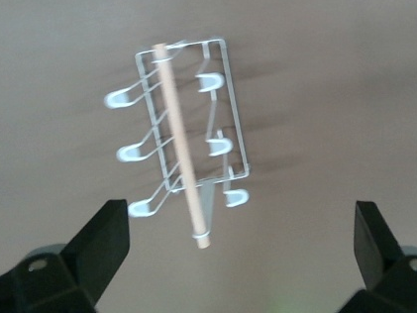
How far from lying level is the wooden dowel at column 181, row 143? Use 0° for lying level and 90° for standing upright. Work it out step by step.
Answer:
Ends: upper column 159, row 44; lower column 204, row 248
Axis, lower to upper (right, down, forward): (-0.21, -0.92, -0.34)
Up: (-0.05, 0.35, -0.94)
Result: 0 degrees.
